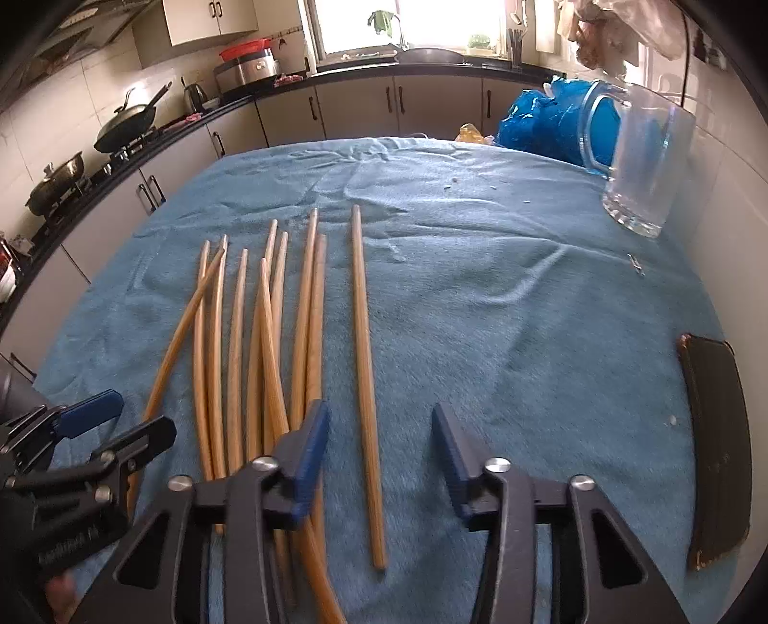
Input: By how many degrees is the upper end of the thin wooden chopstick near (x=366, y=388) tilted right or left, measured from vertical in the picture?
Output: 4 degrees left.
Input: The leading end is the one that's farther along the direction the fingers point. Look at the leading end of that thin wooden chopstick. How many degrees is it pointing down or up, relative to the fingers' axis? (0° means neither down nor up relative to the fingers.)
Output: 40 degrees up.
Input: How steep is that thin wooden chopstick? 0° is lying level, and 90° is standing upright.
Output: 1 degree.
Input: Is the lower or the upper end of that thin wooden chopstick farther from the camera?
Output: The upper end.
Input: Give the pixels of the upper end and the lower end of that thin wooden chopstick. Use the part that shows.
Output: (x=356, y=205) and (x=380, y=569)
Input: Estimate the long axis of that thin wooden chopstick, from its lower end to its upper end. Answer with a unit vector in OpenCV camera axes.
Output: x=-0.09, y=-0.78, z=0.62
